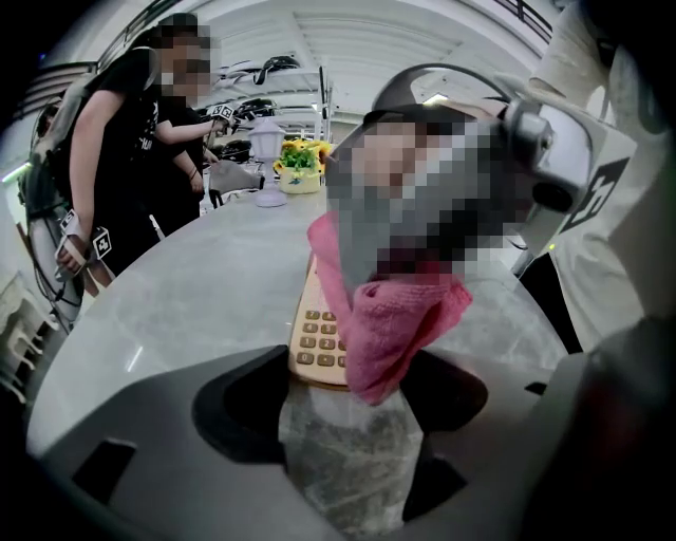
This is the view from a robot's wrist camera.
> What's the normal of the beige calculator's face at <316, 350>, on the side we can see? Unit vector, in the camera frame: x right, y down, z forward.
x=0.08, y=-0.76, z=-0.64
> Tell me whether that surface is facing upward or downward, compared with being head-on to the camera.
up
